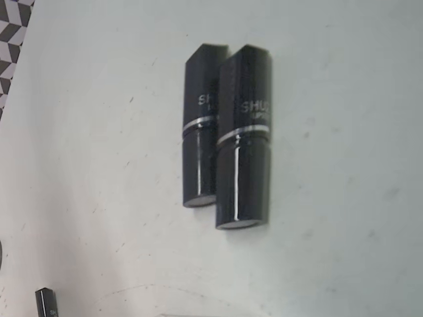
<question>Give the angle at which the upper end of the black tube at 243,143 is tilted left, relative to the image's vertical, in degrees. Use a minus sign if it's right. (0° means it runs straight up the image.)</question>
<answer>0</answer>
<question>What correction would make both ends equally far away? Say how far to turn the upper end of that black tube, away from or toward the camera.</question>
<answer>turn it toward the camera by 14 degrees</answer>
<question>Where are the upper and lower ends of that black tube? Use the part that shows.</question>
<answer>244,46 and 243,227</answer>
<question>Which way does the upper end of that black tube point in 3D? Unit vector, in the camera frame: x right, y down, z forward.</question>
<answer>[-0.12, -0.97, 0.22]</answer>
